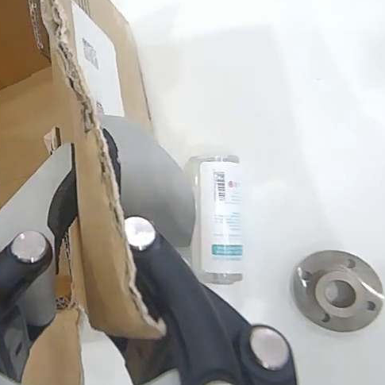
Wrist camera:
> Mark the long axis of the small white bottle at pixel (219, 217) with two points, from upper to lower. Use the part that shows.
(219, 154) and (217, 283)
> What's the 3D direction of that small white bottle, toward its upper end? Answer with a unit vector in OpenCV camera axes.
[0.03, -1.00, 0.06]
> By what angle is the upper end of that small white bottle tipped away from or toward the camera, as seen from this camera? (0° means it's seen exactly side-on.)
0°
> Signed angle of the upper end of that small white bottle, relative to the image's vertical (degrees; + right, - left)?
1
